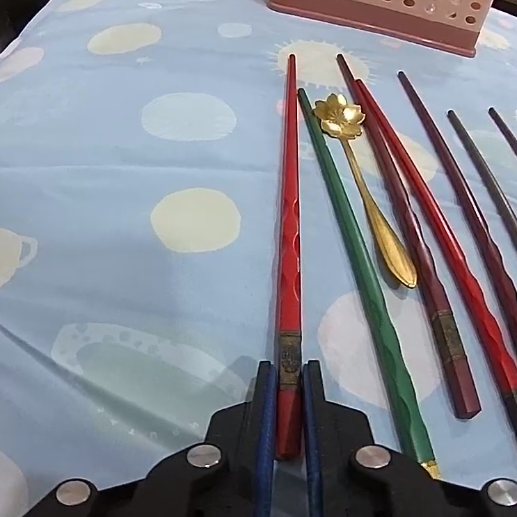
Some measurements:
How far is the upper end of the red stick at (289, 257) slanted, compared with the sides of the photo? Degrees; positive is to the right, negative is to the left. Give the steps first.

Ends: upper (290, 55); lower (288, 459)
Result: 0

